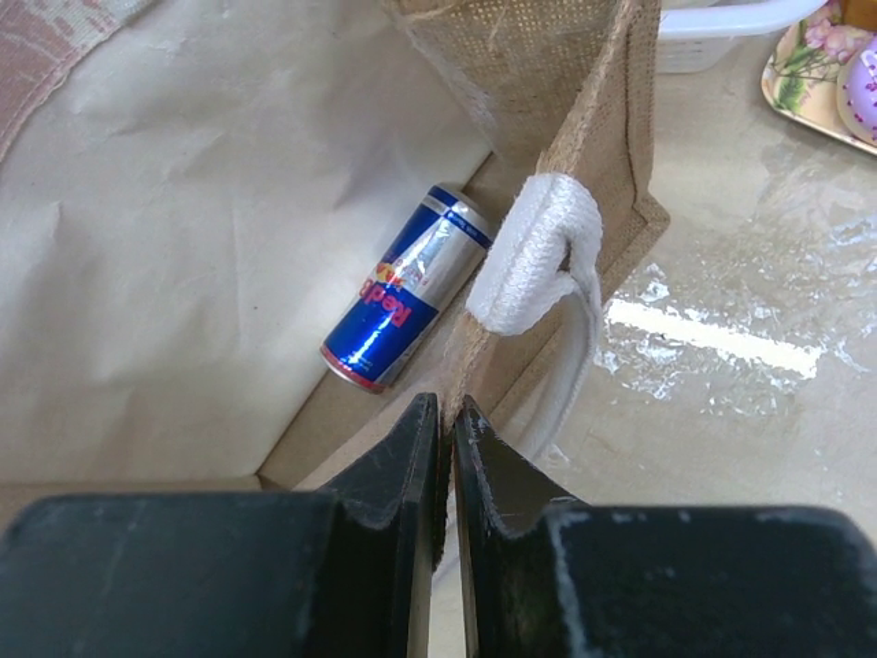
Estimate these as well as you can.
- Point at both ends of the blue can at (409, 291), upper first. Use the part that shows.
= (470, 200) and (348, 381)
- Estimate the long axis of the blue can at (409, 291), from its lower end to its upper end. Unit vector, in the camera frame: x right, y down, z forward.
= (0.56, -0.82, -0.05)
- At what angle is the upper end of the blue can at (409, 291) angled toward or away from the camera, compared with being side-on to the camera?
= Toward by 2 degrees.
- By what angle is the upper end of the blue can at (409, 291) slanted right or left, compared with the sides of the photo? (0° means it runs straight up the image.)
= Right by 34 degrees.
